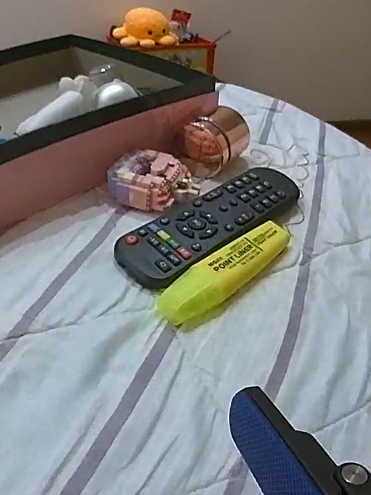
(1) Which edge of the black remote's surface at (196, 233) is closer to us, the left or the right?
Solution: Left.
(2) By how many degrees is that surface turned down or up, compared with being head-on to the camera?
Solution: Up by 48°.
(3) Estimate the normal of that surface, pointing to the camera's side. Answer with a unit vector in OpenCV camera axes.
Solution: (0.08, -0.72, -0.69)
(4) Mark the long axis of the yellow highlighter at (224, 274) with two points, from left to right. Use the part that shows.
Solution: (161, 318) and (285, 227)
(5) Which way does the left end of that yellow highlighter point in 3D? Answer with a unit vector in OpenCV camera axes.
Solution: (-0.70, 0.43, -0.57)
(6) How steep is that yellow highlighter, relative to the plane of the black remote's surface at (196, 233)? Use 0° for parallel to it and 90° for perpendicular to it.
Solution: 2°.
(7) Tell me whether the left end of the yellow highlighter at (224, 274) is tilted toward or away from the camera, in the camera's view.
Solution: Toward.
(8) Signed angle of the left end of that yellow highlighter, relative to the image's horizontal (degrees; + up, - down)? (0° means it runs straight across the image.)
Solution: -36
